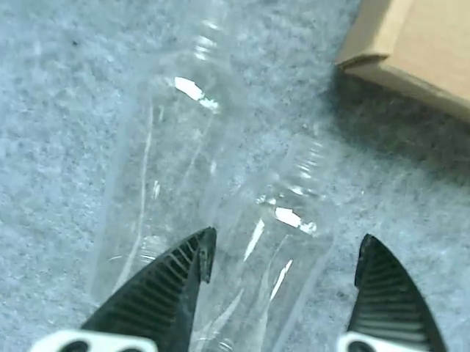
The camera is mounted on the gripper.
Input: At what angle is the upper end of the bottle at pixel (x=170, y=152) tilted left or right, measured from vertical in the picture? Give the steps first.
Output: Ends: upper (x=232, y=2); lower (x=107, y=304)
Result: 23° right
